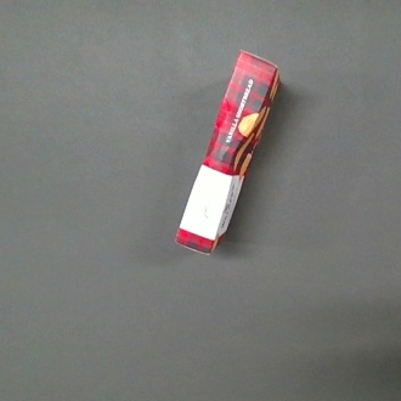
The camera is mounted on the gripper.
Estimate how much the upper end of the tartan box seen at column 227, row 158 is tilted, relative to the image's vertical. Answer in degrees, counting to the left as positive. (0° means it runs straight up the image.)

-20

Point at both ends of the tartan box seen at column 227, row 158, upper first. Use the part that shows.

column 263, row 59 and column 195, row 249

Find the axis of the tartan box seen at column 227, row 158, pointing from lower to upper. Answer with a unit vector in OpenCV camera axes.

(0.34, -0.94, -0.09)

